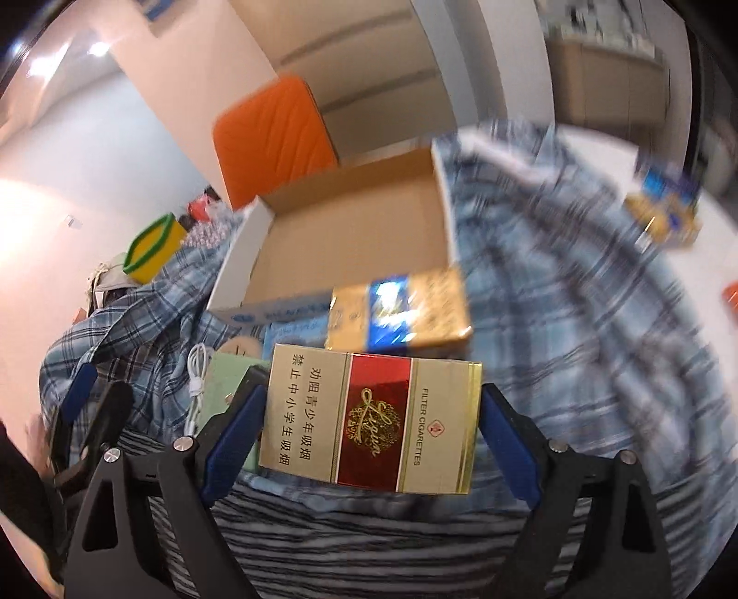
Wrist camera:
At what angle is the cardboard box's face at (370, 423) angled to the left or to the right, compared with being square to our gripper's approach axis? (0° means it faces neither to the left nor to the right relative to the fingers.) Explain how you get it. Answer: Normal (right, down, forward): (-0.09, -0.34, -0.94)
Fingers: (-0.01, -0.23, 0.97)
Result: 7° to the left
